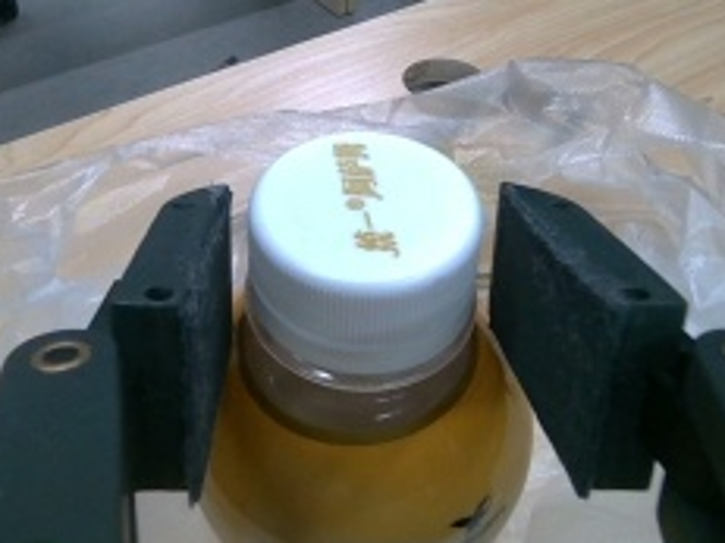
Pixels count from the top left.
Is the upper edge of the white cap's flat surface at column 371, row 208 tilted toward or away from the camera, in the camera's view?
away
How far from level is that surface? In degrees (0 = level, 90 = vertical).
5°
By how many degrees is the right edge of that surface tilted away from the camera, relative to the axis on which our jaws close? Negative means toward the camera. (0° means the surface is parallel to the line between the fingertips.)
2
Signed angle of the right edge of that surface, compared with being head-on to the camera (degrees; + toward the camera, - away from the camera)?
-9
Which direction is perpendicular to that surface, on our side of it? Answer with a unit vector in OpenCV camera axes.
(0.10, -0.61, -0.78)
